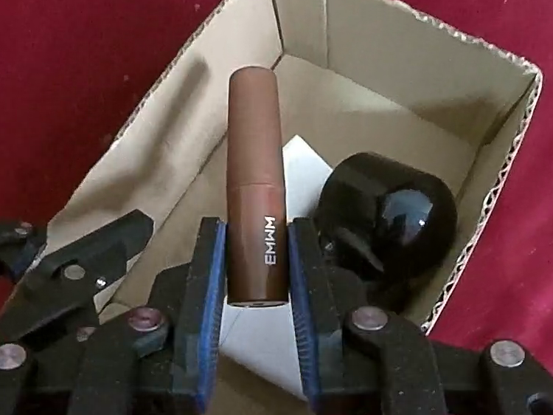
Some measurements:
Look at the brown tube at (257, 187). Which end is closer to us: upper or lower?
lower
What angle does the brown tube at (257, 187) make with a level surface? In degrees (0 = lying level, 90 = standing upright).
4°
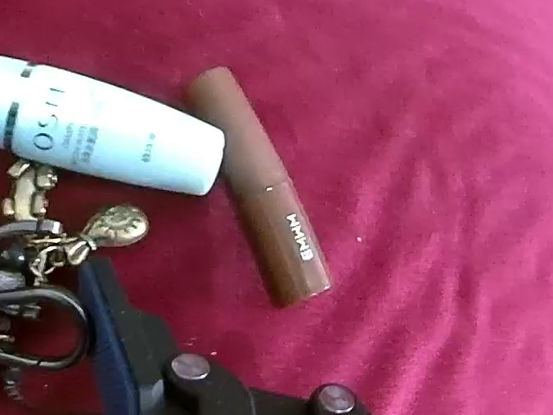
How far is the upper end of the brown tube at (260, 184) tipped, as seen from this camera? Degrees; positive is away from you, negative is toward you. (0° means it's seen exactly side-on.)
10
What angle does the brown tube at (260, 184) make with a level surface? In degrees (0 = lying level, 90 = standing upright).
4°
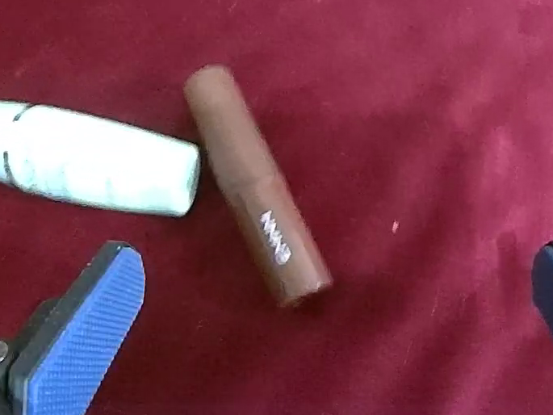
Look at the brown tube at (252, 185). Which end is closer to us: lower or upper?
lower
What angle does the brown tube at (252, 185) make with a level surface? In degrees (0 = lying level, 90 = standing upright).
0°
